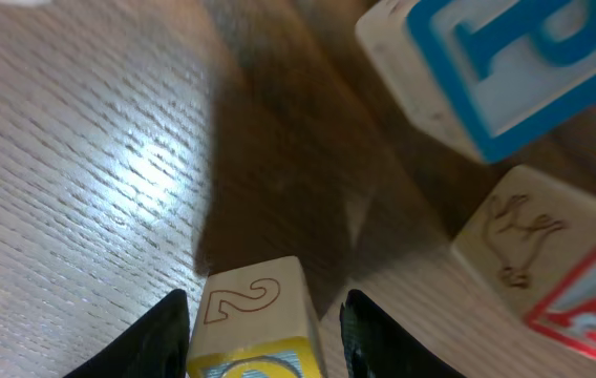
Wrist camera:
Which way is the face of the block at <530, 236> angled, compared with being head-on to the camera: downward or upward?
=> Up.
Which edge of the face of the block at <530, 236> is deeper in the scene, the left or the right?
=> Left.
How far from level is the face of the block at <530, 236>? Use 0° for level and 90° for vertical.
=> 90°.
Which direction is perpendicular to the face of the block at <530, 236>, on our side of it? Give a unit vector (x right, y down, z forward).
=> x=-0.88, y=-0.41, z=-0.26
